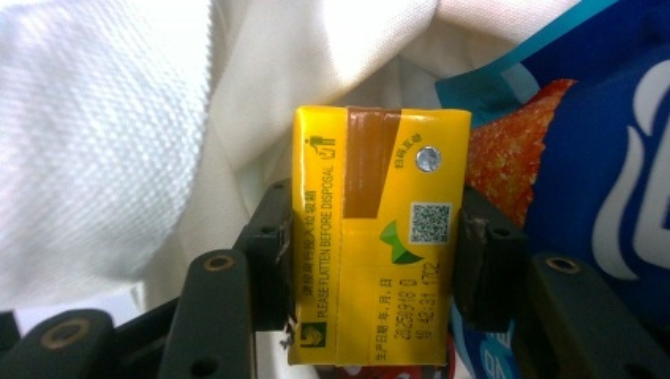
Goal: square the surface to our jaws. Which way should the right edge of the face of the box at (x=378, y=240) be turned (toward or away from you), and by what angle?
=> turn it toward me by 1 degree
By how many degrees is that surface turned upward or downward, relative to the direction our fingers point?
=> upward by 9 degrees
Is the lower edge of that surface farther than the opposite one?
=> yes
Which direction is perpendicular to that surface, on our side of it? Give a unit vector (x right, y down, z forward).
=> [0.03, 0.16, -0.99]
